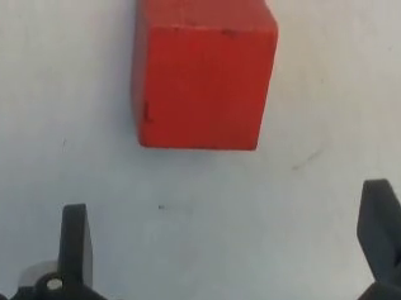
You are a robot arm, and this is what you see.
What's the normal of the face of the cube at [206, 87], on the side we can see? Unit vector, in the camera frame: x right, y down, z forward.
x=0.15, y=0.50, z=-0.85

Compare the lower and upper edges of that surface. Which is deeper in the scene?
The lower edge.

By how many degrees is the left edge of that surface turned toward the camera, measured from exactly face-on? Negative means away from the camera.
10

